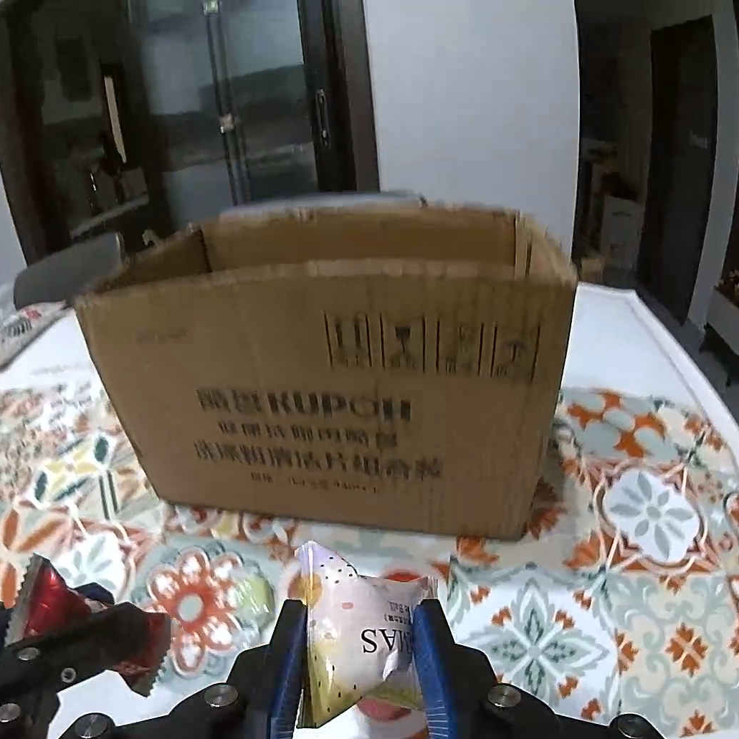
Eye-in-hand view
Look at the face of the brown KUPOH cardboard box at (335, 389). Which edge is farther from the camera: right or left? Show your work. Normal (right, down, forward): x=-0.18, y=0.52, z=-0.83
Result: Left.
